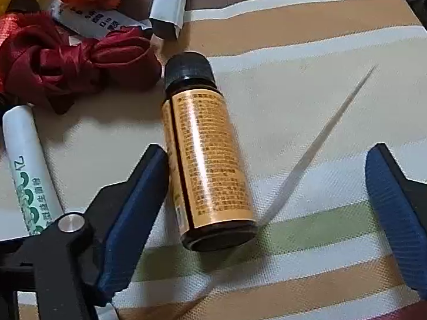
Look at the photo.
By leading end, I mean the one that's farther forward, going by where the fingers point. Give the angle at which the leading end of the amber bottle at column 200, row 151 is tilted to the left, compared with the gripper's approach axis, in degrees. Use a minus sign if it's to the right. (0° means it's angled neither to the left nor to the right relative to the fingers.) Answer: 16
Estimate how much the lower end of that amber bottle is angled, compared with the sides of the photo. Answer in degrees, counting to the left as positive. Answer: -9
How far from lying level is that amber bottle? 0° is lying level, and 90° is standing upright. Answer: 6°
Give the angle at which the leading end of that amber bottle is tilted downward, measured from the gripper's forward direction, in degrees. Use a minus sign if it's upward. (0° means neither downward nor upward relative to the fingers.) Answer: -31
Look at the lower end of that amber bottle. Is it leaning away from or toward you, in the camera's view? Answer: toward me
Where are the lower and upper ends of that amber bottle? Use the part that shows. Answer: column 218, row 250 and column 186, row 51
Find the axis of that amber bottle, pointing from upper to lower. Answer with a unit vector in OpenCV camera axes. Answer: x=0.15, y=0.86, z=-0.48
